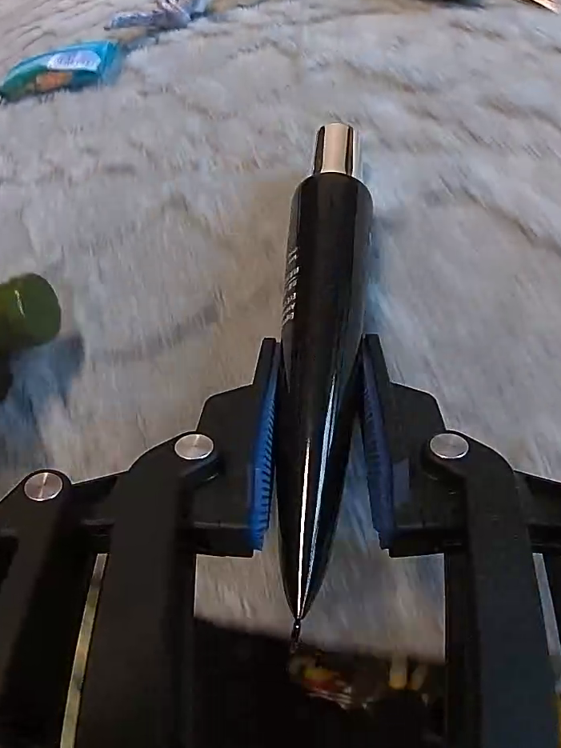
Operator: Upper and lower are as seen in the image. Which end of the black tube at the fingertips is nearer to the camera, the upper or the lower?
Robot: the lower end
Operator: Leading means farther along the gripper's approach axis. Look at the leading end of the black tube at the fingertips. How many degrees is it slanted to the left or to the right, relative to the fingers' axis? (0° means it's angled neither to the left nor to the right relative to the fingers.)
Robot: to the right by 5°
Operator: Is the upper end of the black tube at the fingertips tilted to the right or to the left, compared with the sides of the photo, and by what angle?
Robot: to the right by 4°
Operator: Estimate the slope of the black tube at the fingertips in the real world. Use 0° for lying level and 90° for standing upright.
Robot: 1°
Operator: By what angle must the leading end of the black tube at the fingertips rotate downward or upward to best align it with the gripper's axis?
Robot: turn it downward by 37°
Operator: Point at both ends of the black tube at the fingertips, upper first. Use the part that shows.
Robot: (336,123) and (298,622)
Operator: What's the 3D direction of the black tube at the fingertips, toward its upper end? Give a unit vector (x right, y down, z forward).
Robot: (0.11, -0.92, 0.37)
